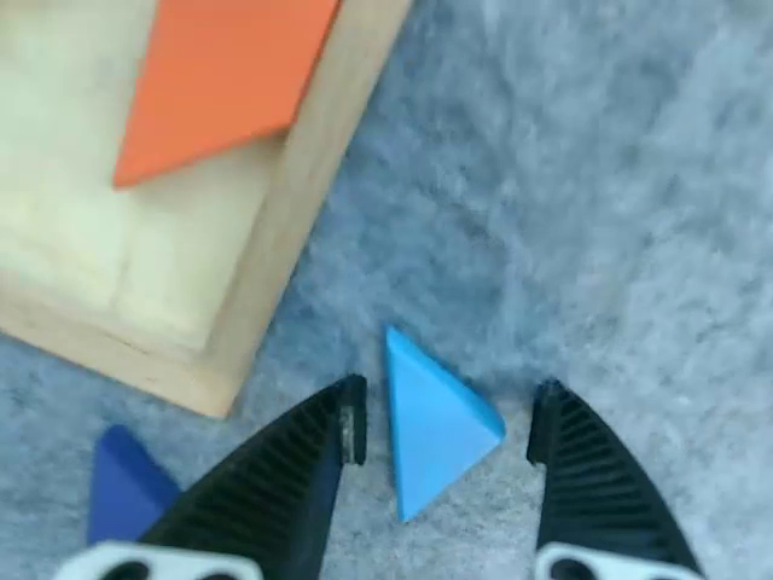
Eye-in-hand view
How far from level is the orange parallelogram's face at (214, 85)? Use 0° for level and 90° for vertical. 2°
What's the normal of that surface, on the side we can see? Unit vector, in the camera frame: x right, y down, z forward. (-0.01, 0.39, -0.92)
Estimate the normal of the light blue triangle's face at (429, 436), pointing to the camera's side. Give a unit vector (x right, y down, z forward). (-0.08, 0.35, -0.93)
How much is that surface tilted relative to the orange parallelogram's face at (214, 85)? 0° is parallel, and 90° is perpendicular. 5°
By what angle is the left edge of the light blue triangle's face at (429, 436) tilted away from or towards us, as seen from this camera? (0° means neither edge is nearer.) 1° away
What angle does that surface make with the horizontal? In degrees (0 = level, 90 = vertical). 3°
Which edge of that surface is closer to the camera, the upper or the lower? Upper
